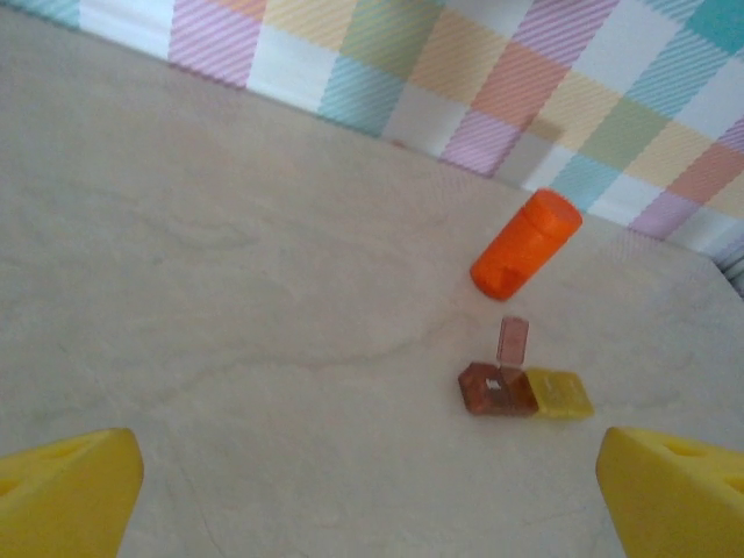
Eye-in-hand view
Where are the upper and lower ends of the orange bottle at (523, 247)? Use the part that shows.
(567, 201) and (482, 291)
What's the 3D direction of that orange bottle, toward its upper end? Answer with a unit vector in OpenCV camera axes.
(0.42, -0.63, -0.66)
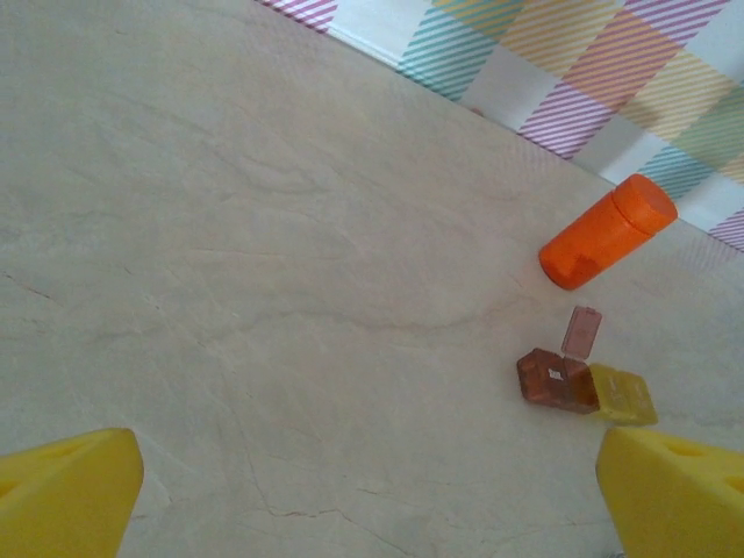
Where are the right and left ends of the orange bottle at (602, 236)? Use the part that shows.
(663, 192) and (548, 276)
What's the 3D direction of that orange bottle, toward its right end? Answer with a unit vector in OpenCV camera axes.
(0.44, -0.52, -0.73)
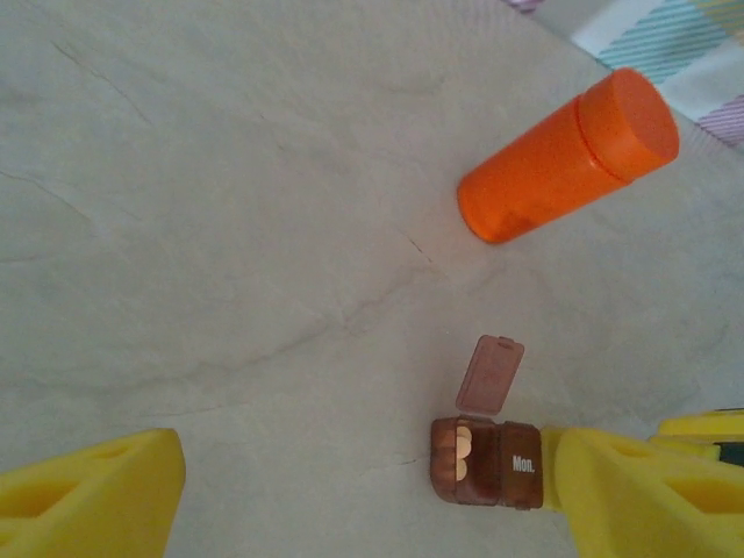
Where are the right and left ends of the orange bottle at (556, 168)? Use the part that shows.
(667, 106) and (465, 220)
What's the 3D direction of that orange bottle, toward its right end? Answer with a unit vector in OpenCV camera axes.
(0.52, -0.28, -0.81)
